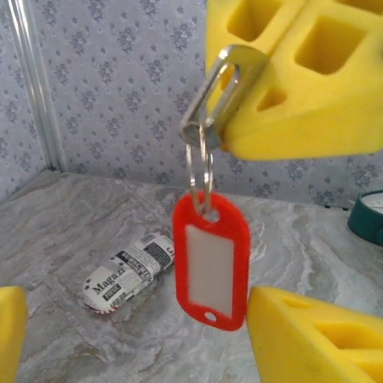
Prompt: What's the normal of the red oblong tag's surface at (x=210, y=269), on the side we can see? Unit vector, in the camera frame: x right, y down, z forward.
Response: (-0.36, 0.45, -0.82)

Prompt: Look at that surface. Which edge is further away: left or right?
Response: Left

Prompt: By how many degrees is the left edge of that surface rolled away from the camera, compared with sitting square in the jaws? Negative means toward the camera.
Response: 29

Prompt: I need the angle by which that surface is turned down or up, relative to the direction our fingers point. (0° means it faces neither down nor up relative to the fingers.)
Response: 3 degrees down

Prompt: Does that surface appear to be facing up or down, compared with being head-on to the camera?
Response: Down

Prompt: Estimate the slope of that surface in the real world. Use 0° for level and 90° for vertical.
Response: 86 degrees

